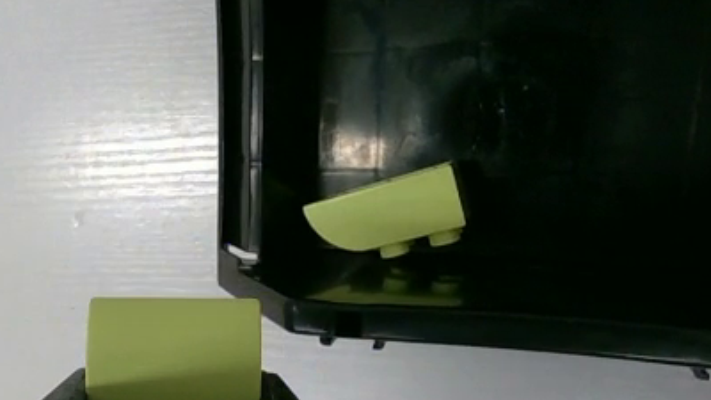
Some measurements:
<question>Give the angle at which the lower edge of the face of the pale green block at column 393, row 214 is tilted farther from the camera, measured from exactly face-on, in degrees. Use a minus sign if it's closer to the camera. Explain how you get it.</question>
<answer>Normal (right, down, forward): x=-0.19, y=-0.04, z=-0.98
Result: -1</answer>
